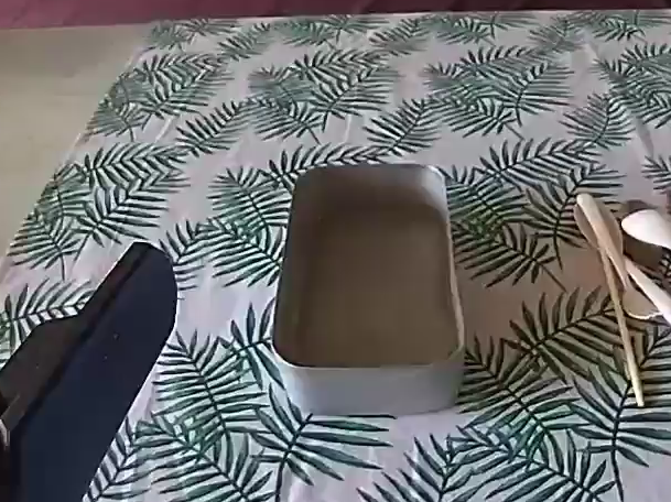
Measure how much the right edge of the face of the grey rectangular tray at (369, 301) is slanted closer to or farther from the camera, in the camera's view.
closer by 5 degrees
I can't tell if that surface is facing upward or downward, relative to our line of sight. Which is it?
up
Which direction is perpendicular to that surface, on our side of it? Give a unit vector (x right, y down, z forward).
[-0.09, -0.71, -0.70]
